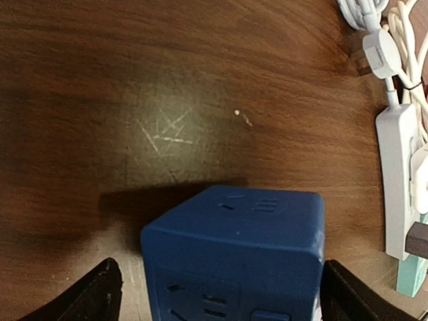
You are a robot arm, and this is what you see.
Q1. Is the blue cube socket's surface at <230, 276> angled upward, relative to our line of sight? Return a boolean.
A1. false

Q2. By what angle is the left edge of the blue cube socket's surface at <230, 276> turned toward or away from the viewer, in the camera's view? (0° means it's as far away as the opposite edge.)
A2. 19° away

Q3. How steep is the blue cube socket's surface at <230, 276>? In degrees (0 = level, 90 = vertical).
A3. 46°

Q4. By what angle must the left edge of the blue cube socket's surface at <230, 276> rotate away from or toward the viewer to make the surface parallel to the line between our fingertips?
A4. turn it 18° toward the viewer

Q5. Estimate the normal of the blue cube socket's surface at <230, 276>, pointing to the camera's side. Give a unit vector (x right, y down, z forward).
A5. x=-0.33, y=0.16, z=-0.93

